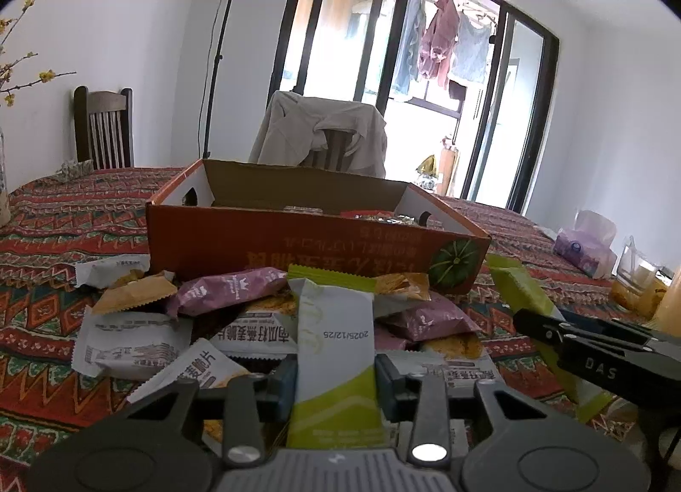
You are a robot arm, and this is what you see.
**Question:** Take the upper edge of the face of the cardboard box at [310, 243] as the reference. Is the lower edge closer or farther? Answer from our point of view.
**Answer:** Farther

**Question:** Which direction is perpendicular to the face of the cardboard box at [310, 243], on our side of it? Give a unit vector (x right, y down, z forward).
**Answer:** [0.19, 0.46, -0.86]

